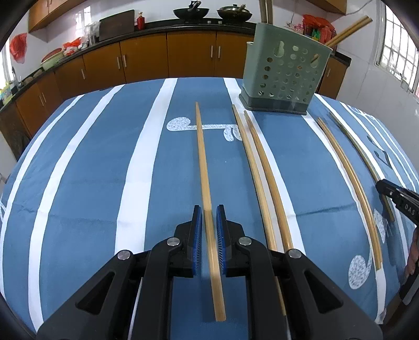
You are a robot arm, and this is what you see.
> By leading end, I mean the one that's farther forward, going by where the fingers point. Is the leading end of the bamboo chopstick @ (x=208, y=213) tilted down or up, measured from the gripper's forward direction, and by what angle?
36° up
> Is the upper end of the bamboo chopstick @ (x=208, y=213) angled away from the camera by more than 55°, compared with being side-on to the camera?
no
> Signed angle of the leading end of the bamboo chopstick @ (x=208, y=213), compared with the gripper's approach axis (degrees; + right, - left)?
-7
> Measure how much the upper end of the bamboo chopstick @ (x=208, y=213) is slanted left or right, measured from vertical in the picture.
6° left
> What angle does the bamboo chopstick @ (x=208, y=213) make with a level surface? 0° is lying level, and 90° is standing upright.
0°
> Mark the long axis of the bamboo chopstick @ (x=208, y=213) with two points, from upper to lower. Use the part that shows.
(x=197, y=102) and (x=220, y=321)
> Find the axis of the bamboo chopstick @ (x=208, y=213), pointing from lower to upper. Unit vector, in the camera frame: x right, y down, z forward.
x=-0.10, y=-0.78, z=0.61
